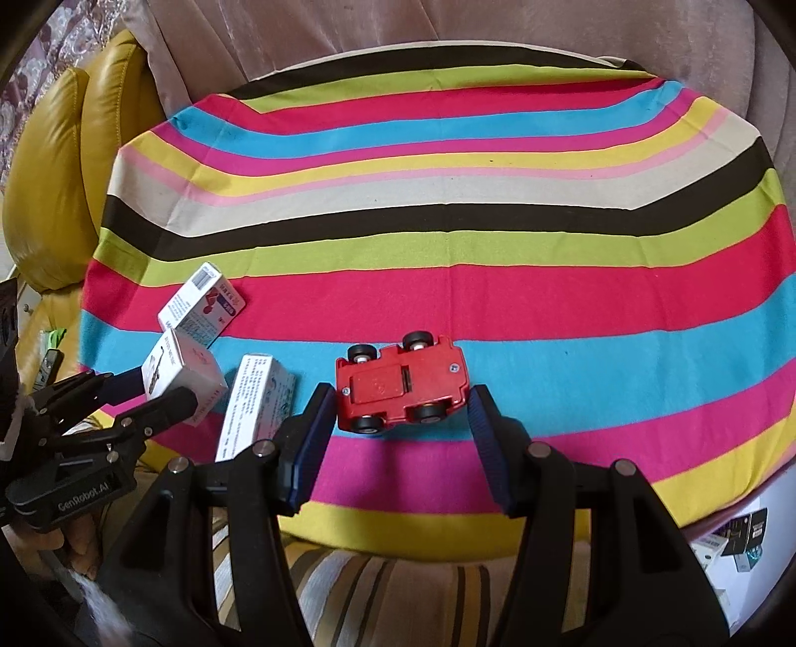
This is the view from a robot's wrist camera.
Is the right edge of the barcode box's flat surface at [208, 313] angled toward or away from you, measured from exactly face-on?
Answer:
away
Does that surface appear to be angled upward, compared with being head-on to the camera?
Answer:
no
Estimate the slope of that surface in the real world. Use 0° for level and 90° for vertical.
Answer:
89°
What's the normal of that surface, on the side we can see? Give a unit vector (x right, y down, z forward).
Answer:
x=0.80, y=0.40, z=-0.44
